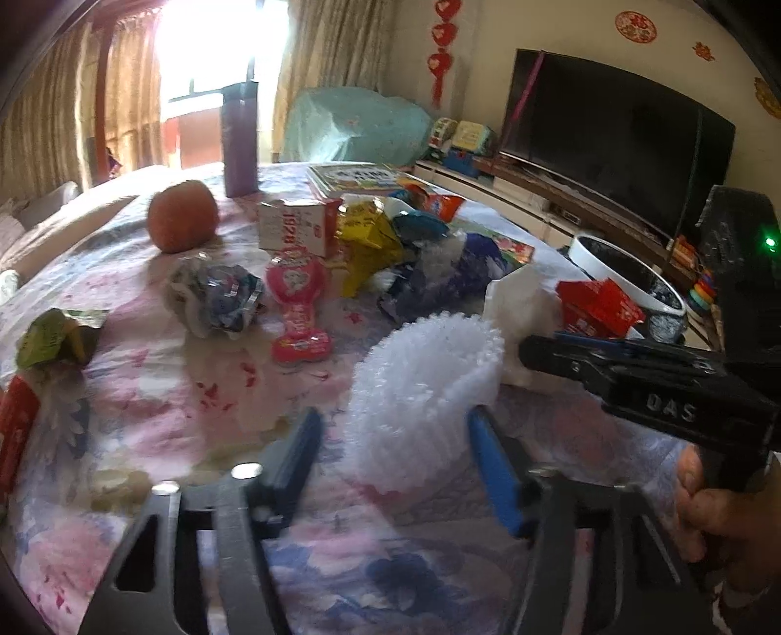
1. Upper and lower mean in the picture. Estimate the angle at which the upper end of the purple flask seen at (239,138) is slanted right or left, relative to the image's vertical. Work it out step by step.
Ends: upper (242,80); lower (241,197)
Result: Right by 1 deg.
